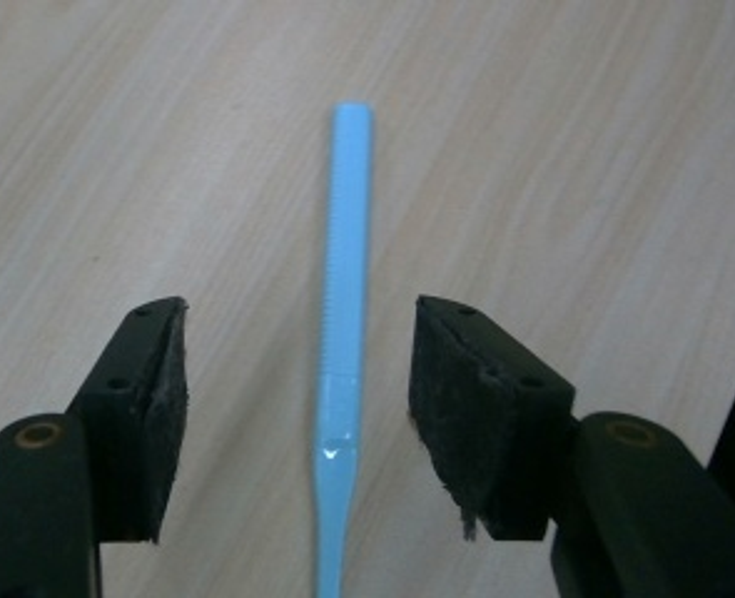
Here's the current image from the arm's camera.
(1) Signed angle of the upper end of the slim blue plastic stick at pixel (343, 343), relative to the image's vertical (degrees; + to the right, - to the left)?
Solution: 3
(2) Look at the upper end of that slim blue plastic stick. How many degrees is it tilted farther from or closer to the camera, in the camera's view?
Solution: 6 deg farther
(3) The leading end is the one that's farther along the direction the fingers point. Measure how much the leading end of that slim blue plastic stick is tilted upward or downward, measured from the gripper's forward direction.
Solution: 63 deg up
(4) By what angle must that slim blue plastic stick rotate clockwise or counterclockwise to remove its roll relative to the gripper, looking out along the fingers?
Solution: turn it 5 deg CCW
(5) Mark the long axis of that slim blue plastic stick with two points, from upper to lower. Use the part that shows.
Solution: (355, 103) and (329, 597)
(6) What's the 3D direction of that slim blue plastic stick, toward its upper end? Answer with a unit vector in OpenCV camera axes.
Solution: [0.04, -0.98, 0.17]
